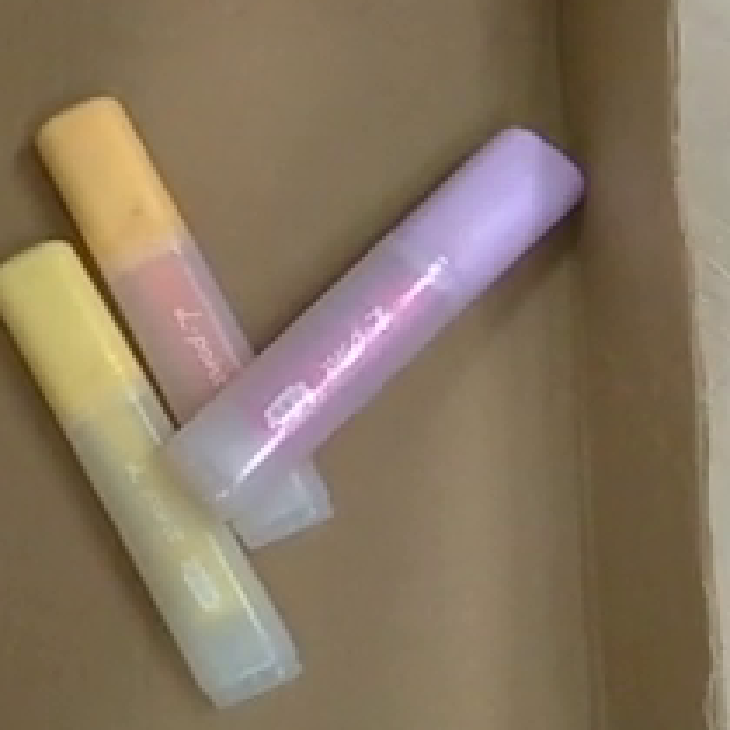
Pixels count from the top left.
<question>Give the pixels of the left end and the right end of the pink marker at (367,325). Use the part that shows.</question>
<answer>(189,485) and (559,152)</answer>
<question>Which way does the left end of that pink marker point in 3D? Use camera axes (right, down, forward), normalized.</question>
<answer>x=-0.69, y=0.68, z=-0.25</answer>
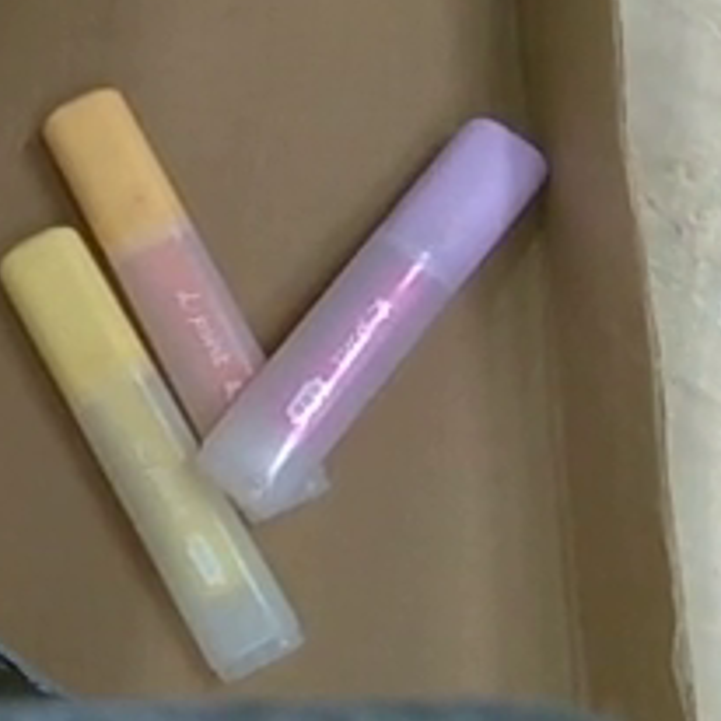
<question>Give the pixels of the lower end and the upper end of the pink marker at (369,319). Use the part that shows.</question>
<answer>(227,497) and (516,134)</answer>
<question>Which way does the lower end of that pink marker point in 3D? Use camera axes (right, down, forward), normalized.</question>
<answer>x=-0.59, y=0.77, z=-0.22</answer>
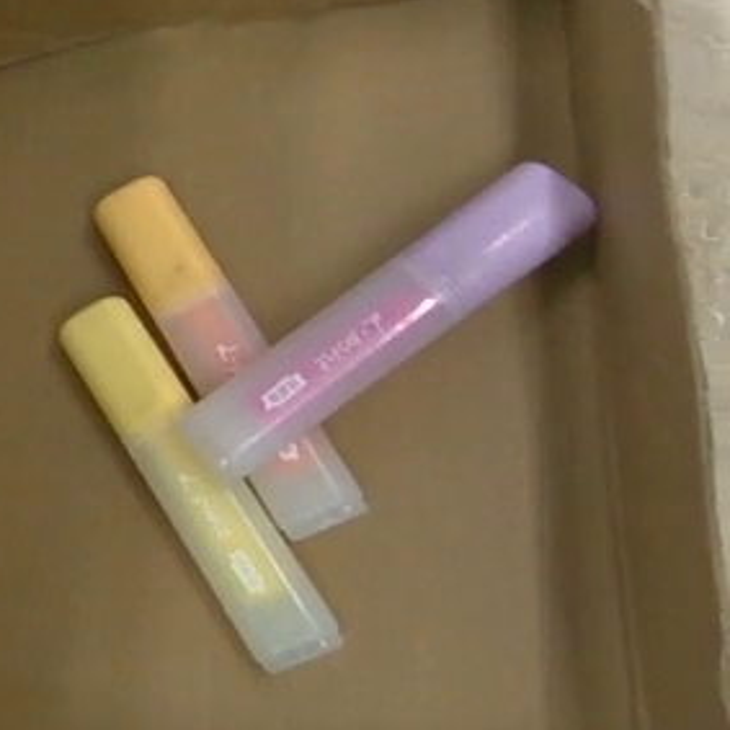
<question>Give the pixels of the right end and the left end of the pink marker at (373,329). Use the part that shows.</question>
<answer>(570,181) and (204,457)</answer>
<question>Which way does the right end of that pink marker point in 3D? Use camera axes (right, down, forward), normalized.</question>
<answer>x=0.73, y=-0.65, z=0.21</answer>
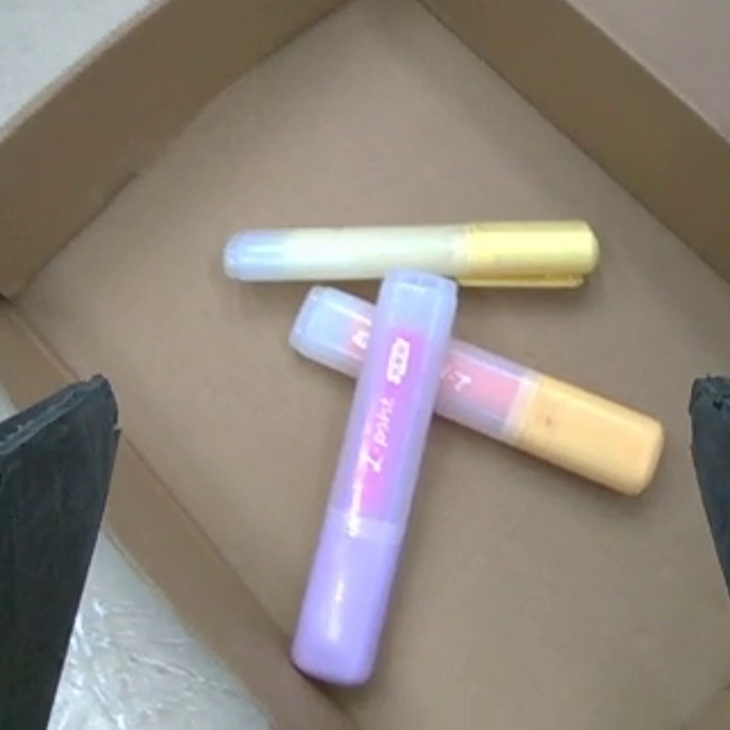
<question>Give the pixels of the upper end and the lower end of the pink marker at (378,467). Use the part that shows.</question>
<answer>(424,273) and (327,681)</answer>
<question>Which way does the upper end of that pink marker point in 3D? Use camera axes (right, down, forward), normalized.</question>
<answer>x=0.24, y=-0.97, z=0.06</answer>
